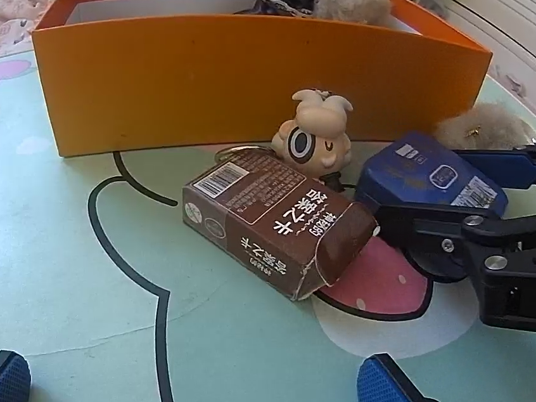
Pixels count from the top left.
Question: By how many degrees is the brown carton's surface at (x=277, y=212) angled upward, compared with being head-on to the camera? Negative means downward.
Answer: 46

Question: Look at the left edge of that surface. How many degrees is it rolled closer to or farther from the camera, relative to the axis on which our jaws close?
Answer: Farther from the camera by 1°

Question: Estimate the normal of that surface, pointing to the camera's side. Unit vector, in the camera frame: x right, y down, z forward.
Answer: [0.13, -0.73, -0.67]

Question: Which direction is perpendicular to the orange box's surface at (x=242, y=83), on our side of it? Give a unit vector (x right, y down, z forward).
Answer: [0.25, 0.70, -0.67]

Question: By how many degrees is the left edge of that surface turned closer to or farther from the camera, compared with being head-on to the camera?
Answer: Closer to the camera by 14°

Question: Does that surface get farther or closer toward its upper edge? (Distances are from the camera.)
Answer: Closer

